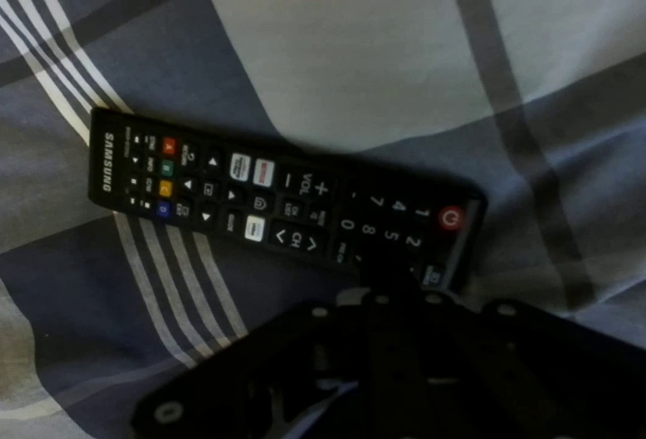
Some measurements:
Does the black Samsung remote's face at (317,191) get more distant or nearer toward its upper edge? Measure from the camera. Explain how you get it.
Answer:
Normal (right, down, forward): [-0.19, 0.27, -0.94]
Result: nearer
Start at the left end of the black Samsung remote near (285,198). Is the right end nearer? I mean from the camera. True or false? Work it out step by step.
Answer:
Ends: right (478,235); left (82,160)
Axis, left to right (right, down, forward): [0.97, 0.19, -0.15]
Result: true
